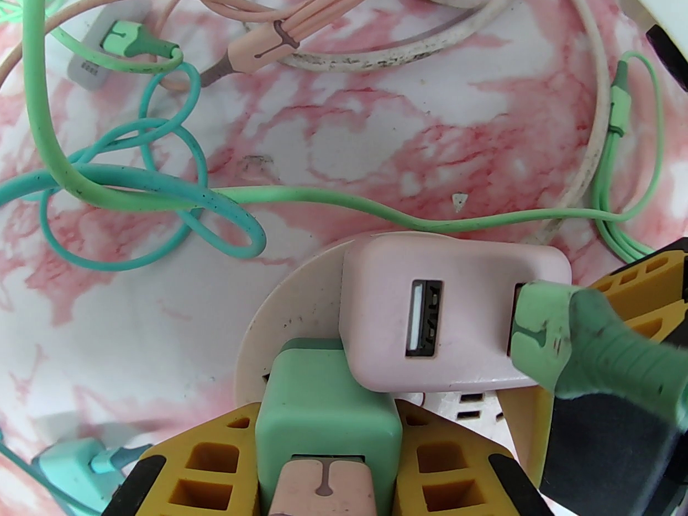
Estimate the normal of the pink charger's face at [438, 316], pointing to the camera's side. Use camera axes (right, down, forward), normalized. (0.01, -0.03, -1.00)
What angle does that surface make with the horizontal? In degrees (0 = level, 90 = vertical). 6 degrees
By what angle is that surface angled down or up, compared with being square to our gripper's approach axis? 32 degrees up
